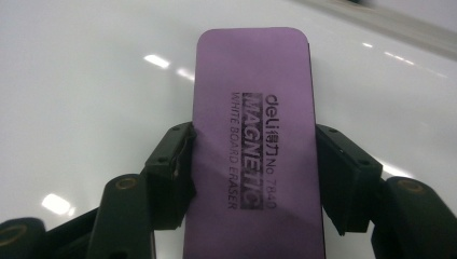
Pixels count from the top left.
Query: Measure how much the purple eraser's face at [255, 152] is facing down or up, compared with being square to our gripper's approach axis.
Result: 30 deg up
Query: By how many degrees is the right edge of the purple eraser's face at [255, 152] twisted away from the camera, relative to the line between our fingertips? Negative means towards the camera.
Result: -5
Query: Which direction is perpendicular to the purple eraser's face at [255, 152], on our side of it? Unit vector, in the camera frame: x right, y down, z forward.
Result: [-0.08, -0.21, -0.97]
